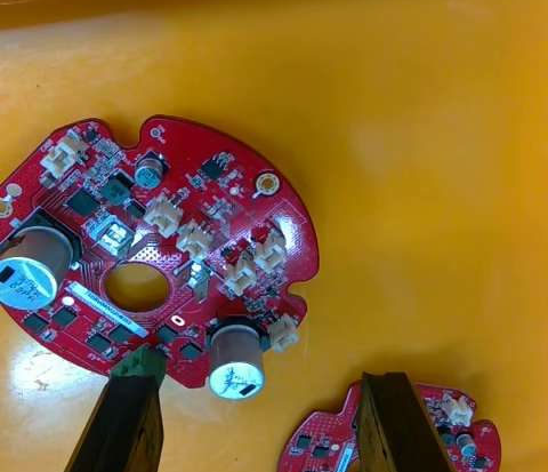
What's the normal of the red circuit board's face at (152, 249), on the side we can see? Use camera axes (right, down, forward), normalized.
x=0.15, y=0.52, z=-0.84
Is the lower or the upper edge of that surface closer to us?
The upper edge.
